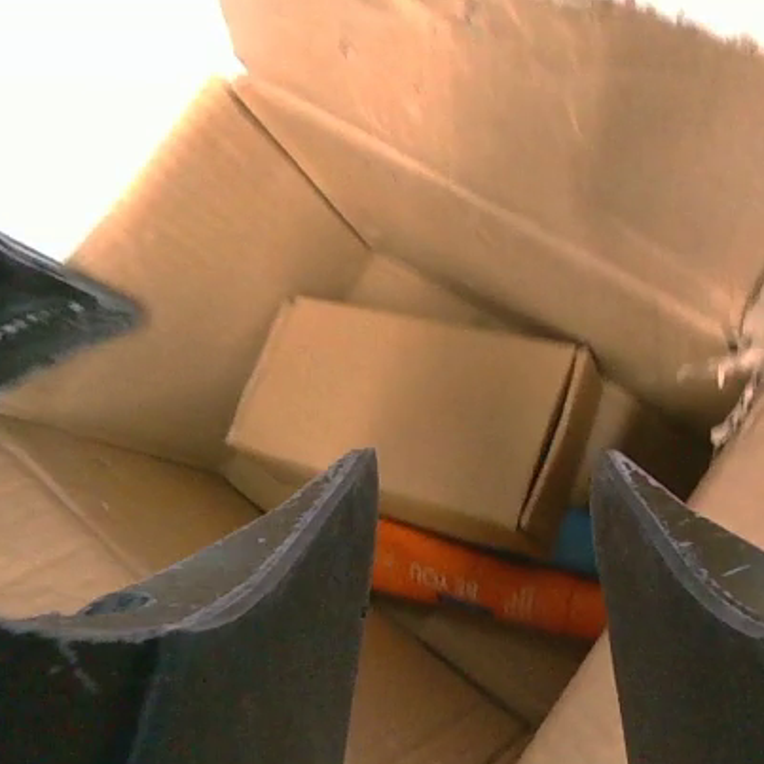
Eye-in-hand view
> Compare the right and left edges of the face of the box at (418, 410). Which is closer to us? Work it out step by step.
Normal (right, down, forward): (-0.39, -0.34, -0.86)
Result: right
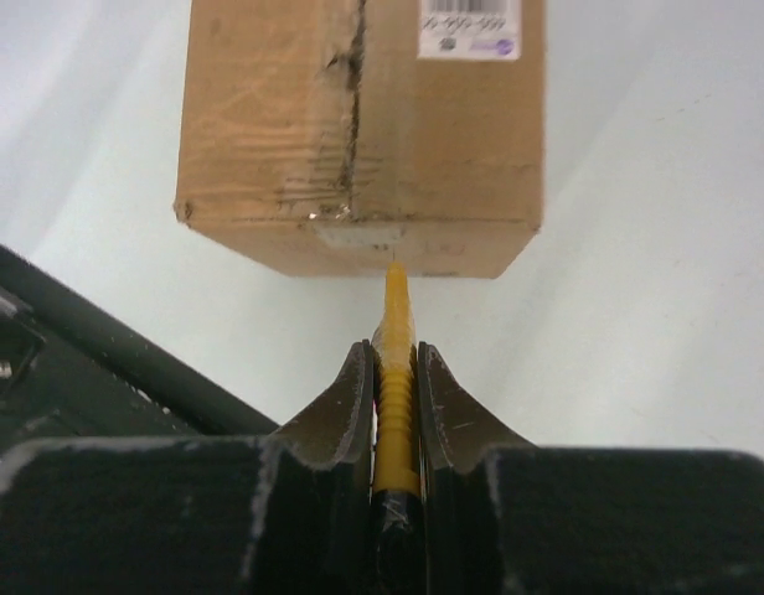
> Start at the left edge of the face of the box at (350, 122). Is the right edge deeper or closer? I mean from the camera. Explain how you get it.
Normal (right, down, forward): (-0.11, -0.10, -0.99)
Result: closer
